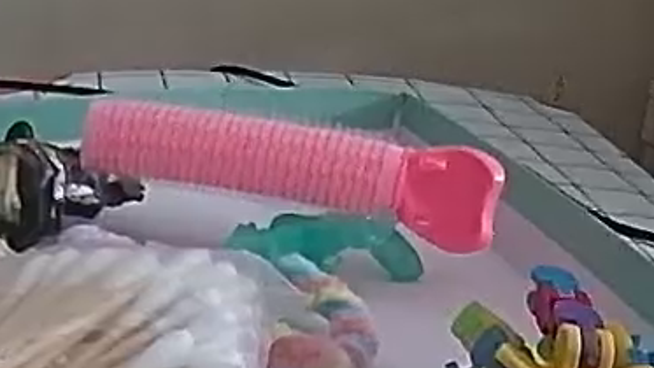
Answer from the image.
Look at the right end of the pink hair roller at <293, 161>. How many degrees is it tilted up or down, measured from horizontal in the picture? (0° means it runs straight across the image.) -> down by 11°
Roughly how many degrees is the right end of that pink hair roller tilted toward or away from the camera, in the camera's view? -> toward the camera by 13°
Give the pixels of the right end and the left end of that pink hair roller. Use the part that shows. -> <498, 211> and <83, 130>
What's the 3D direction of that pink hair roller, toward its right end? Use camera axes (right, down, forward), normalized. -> x=0.96, y=0.21, z=-0.18
